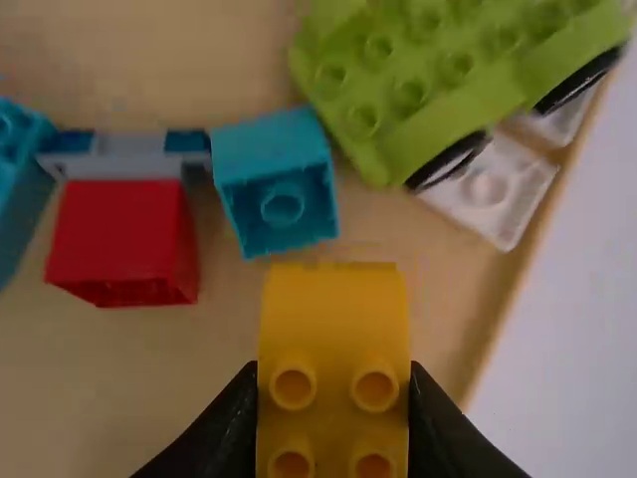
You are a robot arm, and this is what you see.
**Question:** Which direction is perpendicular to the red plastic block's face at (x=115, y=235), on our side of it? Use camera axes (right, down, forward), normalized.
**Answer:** (0.04, -0.34, -0.94)

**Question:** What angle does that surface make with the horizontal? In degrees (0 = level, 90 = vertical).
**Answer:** 20°.

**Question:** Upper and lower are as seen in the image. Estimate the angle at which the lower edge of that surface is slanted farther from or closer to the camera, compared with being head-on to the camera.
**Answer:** Closer by 22°.

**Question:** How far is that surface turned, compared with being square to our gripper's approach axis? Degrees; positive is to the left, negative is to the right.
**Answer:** -5

